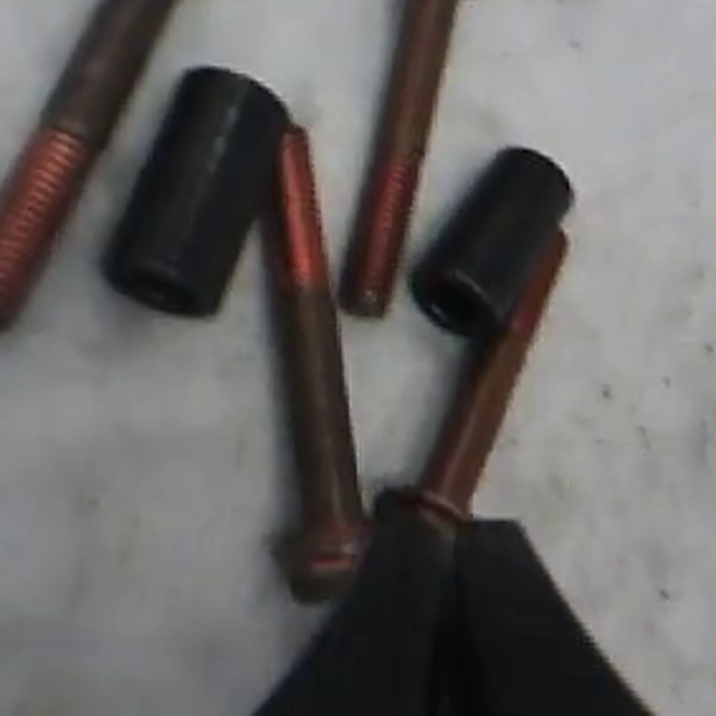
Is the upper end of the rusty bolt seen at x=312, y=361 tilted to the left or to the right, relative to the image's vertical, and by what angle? Left by 7°.
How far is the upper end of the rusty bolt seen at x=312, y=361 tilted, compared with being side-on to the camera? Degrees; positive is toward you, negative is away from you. -2
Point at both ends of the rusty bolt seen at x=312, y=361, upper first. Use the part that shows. x=283, y=128 and x=341, y=600
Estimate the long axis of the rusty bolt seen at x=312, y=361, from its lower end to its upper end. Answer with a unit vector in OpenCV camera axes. (-0.13, -0.99, 0.03)
